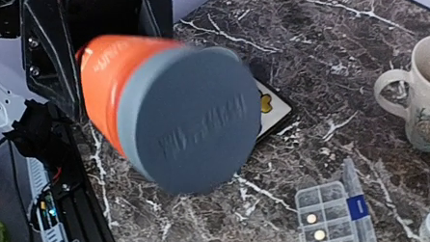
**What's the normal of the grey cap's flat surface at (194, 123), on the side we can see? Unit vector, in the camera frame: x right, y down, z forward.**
(0.56, 0.27, -0.78)

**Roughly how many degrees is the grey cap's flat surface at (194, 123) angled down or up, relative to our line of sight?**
19 degrees down

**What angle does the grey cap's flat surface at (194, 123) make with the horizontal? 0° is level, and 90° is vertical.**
74 degrees

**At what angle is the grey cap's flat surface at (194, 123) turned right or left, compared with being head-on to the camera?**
32 degrees right

